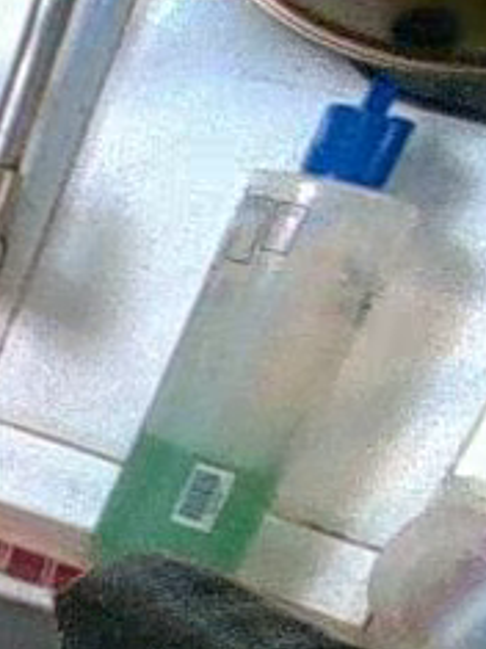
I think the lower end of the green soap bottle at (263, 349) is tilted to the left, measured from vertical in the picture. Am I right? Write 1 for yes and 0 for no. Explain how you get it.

Ends: lower (147, 581); upper (398, 82)
Result: 1

